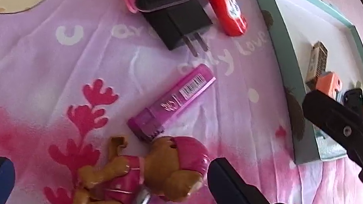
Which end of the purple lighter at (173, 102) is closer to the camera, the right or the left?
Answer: the left end
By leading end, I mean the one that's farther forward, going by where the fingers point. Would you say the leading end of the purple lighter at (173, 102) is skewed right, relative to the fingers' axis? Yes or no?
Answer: yes
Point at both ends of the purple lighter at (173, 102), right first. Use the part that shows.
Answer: (209, 68) and (136, 135)
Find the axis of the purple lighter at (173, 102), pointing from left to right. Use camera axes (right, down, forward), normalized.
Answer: (0.60, -0.57, 0.57)
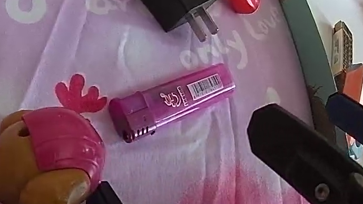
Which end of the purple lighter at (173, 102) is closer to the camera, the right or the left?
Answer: the left end
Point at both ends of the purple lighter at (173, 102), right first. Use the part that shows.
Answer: (231, 75) and (114, 127)
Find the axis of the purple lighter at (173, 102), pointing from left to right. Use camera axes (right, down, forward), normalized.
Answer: (0.70, -0.29, 0.66)
